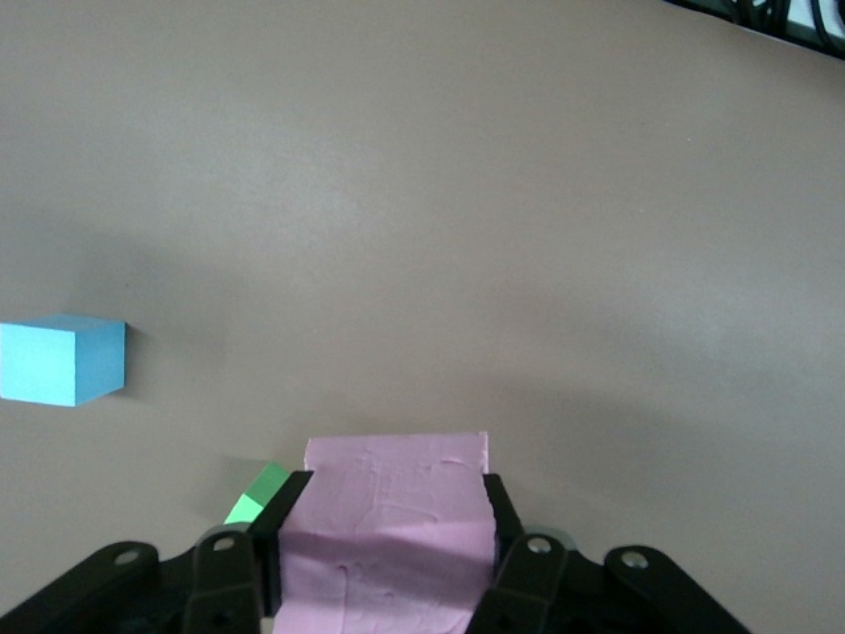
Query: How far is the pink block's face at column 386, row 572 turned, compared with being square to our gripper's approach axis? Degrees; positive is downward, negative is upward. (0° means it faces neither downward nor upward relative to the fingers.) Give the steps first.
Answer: Normal (right, down, forward): (0.04, 0.13, -0.99)
Fingers: (0.01, -0.08, 1.00)
Result: 3
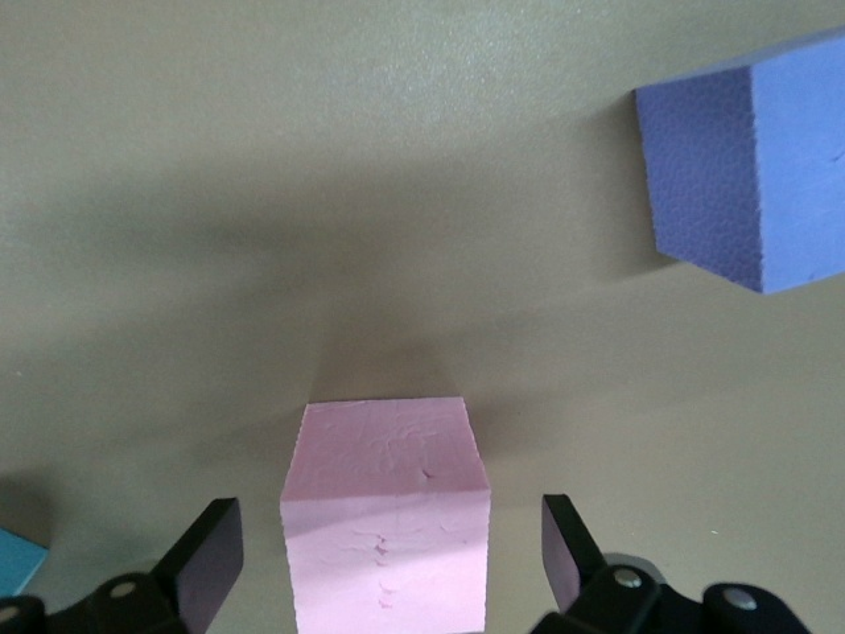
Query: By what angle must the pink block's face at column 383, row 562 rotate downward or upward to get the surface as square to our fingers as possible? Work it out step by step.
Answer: Normal (right, down, forward): (0.04, 0.31, -0.95)
Fingers: (0.00, -0.11, 0.99)
Result: Turn it up by 12°
